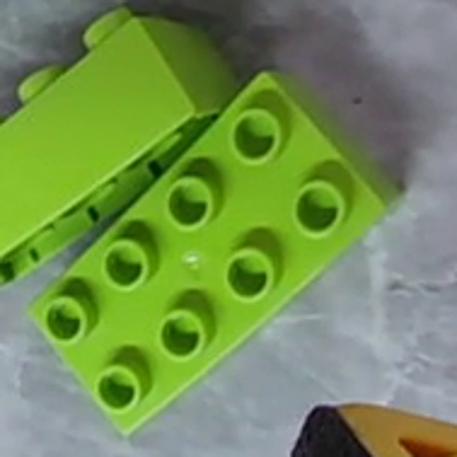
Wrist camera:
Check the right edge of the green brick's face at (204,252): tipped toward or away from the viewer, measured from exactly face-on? Toward.
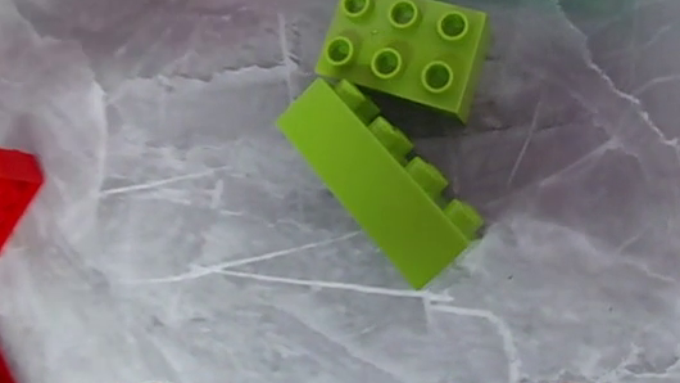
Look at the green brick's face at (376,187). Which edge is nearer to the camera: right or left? Right.
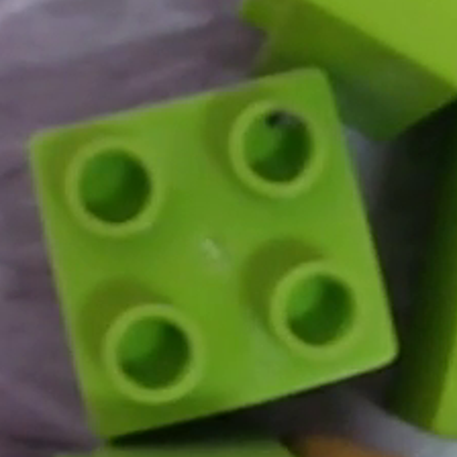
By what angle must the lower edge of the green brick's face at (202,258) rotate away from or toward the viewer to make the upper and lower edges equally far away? Turn it 1 deg away from the viewer.
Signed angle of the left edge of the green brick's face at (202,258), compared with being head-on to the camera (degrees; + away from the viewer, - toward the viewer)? -1
